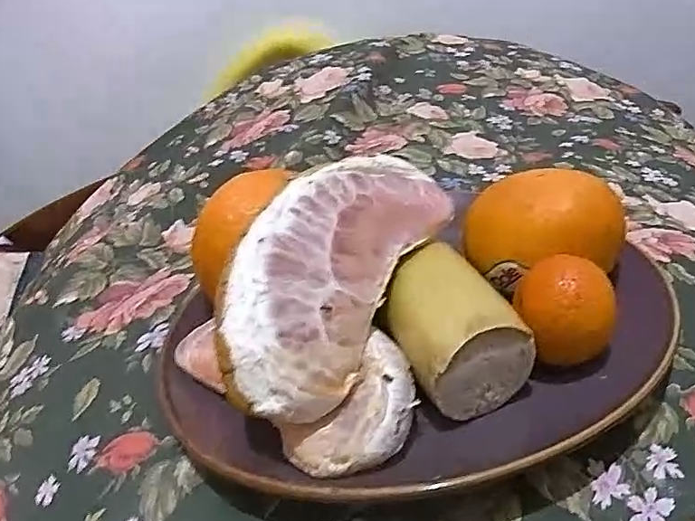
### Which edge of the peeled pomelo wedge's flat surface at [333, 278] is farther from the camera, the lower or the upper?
upper

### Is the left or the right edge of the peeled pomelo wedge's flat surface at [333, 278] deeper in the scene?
right

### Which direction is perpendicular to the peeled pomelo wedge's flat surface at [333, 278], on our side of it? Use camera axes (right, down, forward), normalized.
x=0.40, y=-0.52, z=-0.75

